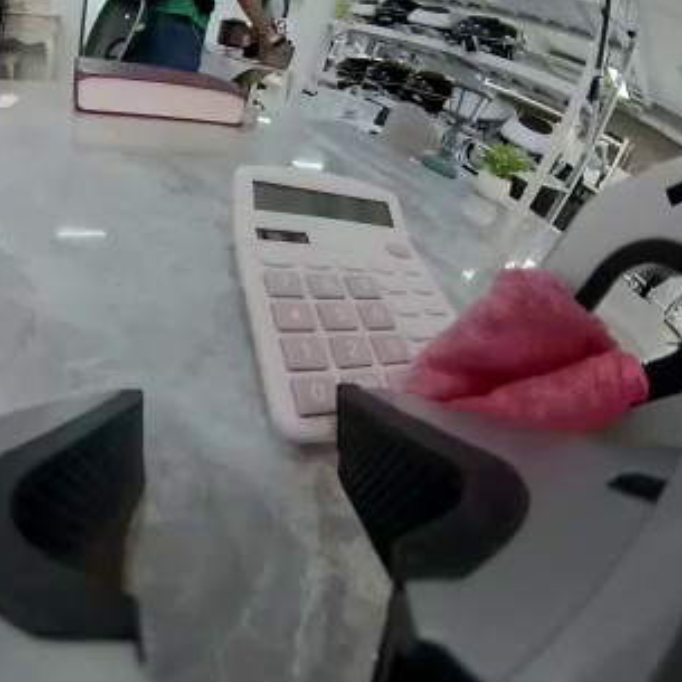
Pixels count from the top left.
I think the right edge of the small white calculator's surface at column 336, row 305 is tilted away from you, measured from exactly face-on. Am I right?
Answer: yes
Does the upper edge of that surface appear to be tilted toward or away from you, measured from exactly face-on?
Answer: away
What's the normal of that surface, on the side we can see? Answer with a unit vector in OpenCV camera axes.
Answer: x=0.45, y=-0.51, z=-0.73
